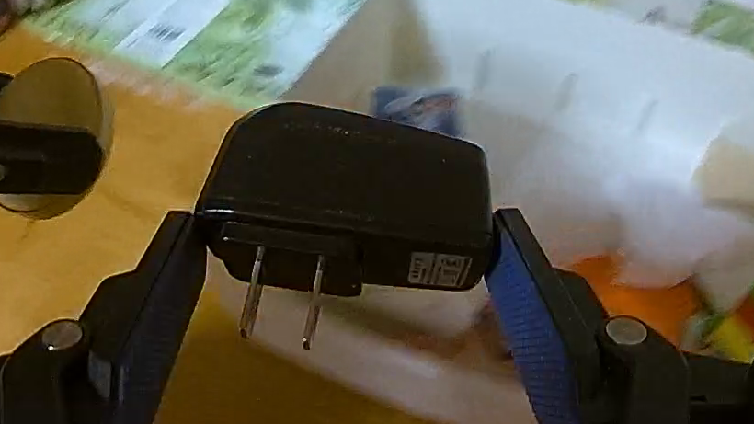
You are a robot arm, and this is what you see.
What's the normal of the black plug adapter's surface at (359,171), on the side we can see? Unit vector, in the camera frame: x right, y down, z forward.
x=0.06, y=-0.51, z=-0.86

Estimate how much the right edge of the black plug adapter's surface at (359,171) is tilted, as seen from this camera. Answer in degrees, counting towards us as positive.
-2

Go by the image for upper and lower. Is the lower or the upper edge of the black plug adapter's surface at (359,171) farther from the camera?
the upper edge

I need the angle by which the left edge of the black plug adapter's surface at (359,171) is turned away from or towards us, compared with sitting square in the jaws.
0°

